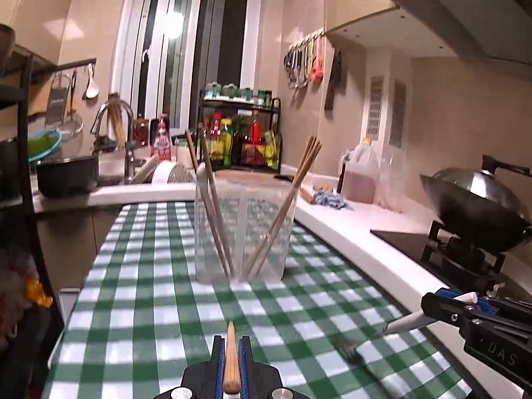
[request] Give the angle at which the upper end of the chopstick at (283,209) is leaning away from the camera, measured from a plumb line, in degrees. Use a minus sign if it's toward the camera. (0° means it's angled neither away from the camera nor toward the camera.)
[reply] 6
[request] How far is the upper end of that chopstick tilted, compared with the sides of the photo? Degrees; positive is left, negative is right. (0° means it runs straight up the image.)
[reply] -27
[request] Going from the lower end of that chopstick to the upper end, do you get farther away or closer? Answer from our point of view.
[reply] closer
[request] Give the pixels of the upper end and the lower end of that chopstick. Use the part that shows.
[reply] (318,139) and (247,280)
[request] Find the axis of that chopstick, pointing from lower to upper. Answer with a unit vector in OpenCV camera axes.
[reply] x=0.43, y=-0.89, z=-0.13
